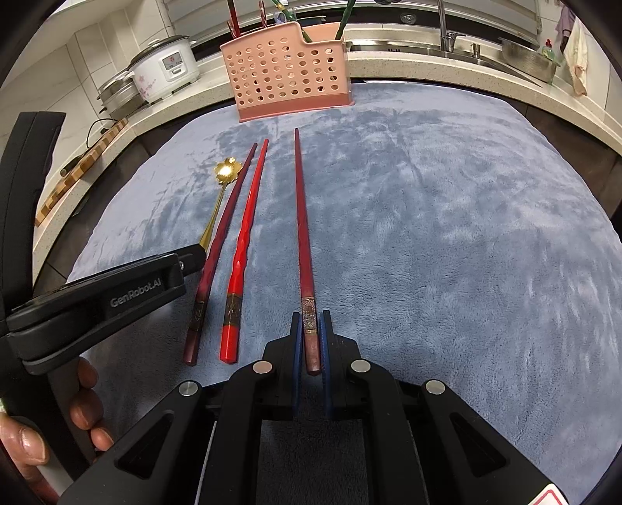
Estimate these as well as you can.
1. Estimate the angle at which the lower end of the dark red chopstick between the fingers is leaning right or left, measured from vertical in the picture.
Right by 4°
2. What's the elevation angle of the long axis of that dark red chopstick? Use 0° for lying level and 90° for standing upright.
1°
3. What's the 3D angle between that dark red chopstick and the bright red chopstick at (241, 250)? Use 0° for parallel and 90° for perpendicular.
2°
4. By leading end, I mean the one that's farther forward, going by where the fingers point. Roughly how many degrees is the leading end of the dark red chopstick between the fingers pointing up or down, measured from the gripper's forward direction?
Up by 38°
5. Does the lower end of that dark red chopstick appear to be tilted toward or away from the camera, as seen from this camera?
Toward
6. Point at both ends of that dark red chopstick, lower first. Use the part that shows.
(314, 374) and (296, 128)
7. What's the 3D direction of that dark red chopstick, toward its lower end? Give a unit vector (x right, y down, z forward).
x=0.07, y=0.78, z=-0.63
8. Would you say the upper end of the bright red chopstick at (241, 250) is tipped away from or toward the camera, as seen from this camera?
Away
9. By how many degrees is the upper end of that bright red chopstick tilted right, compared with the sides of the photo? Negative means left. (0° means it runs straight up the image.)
10
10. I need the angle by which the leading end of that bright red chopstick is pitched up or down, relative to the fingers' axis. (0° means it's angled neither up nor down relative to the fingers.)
Up by 39°
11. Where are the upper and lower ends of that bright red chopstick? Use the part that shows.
(267, 139) and (227, 363)
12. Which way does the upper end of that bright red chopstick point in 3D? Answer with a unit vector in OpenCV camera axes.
x=-0.03, y=-0.79, z=0.62
